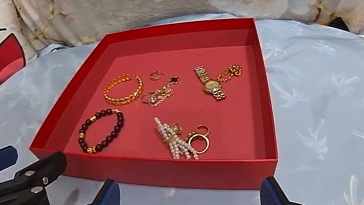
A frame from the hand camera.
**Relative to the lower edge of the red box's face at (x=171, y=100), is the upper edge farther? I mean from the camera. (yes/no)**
Yes

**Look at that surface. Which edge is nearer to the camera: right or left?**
Right

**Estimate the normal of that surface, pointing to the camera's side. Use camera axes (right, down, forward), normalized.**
[-0.18, -0.72, -0.67]

